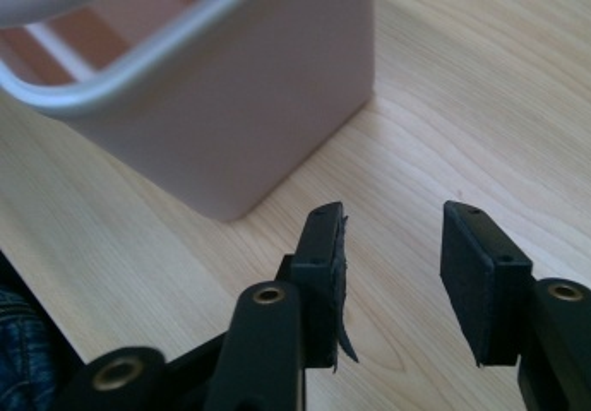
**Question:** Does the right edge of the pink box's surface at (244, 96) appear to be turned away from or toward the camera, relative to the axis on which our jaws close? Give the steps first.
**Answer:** Normal (right, down, forward): (0.66, 0.66, -0.35)
Line between the fingertips: (0.99, 0.01, -0.17)
Result: away from the camera

